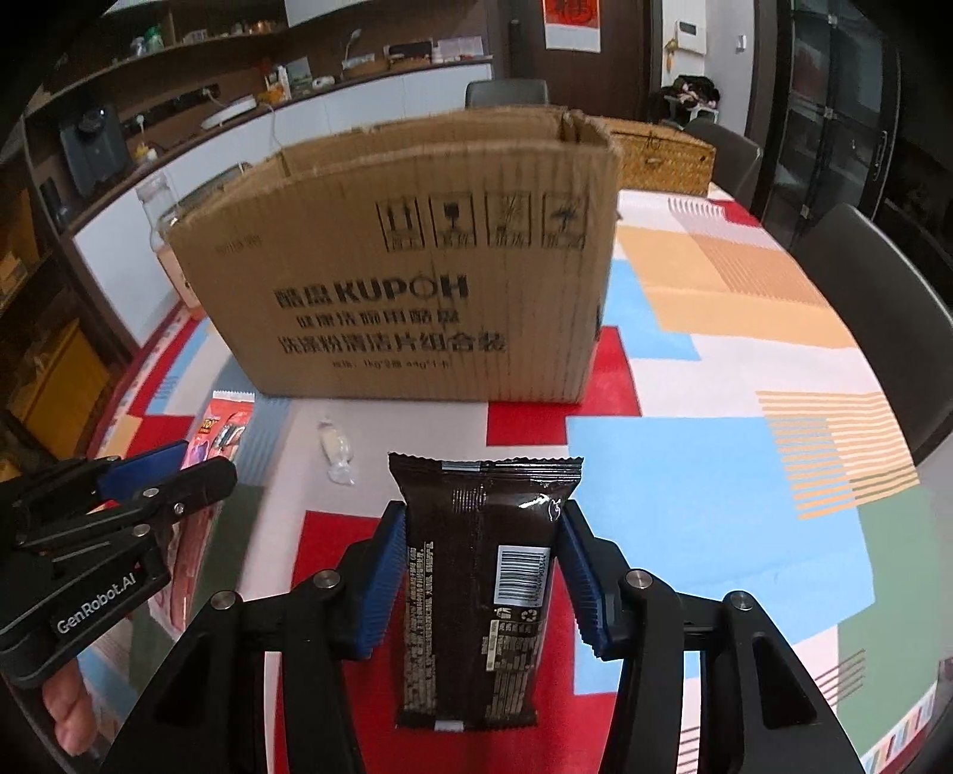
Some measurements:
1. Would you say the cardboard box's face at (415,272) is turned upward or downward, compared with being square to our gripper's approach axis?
Down.
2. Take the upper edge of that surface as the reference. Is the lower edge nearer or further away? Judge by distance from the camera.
Further away.
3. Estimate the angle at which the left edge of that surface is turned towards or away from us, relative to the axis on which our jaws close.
Away by 6 degrees.
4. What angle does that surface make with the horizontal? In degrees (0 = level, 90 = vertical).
90 degrees.
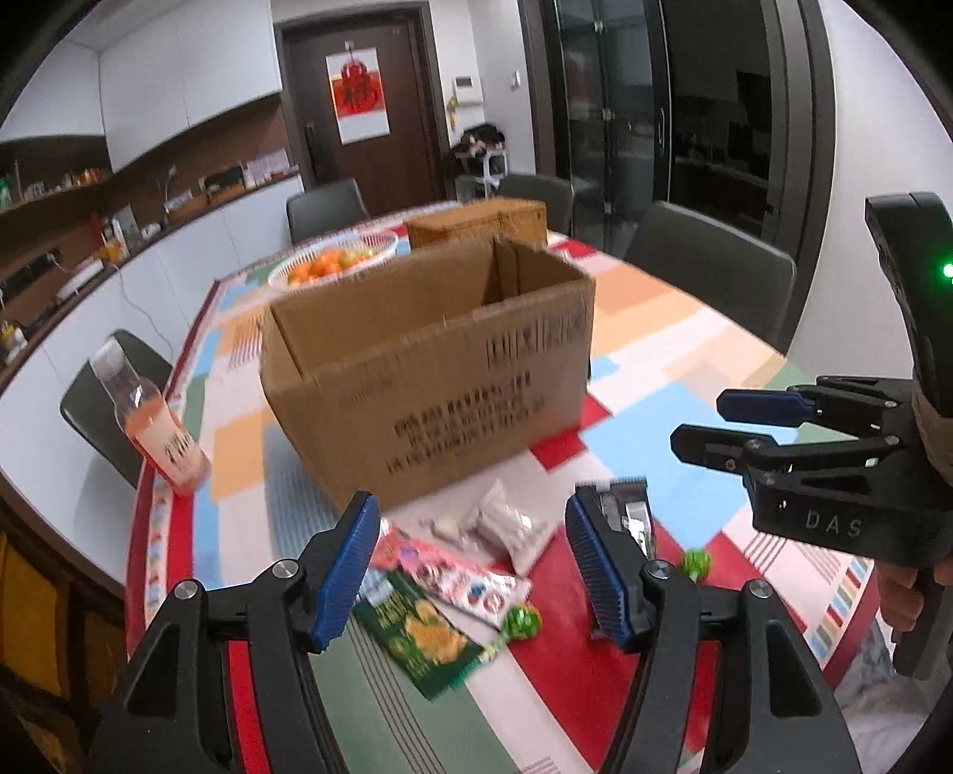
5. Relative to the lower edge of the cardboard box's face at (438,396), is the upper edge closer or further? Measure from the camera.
Closer.
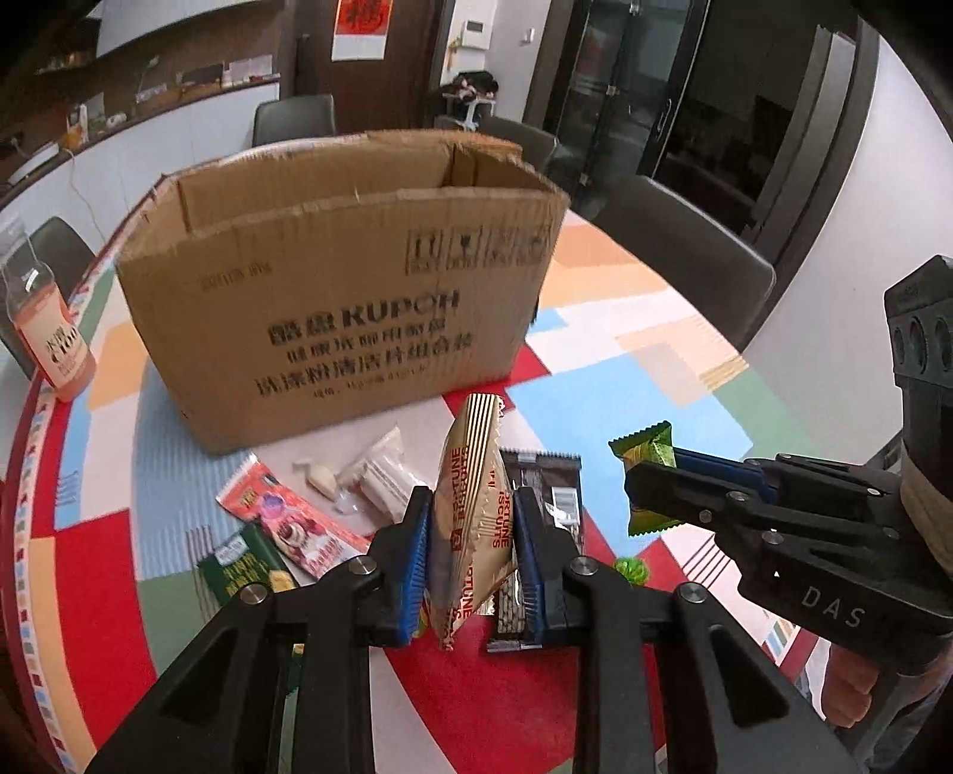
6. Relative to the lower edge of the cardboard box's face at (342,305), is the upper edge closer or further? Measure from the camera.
Closer.
